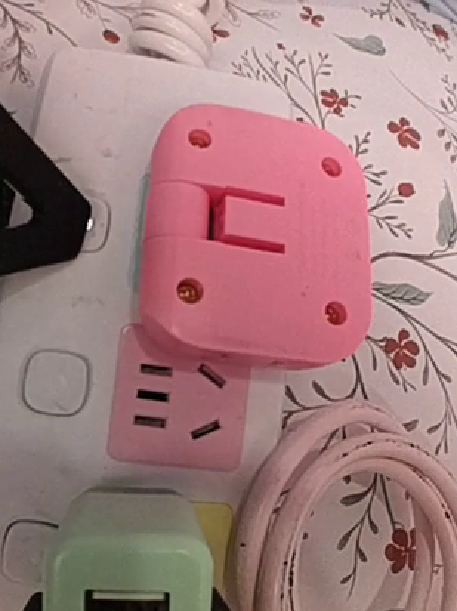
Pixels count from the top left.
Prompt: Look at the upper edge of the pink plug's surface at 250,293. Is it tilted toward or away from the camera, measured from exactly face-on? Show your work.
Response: Normal (right, down, forward): x=0.27, y=-0.25, z=-0.93
Result: Away

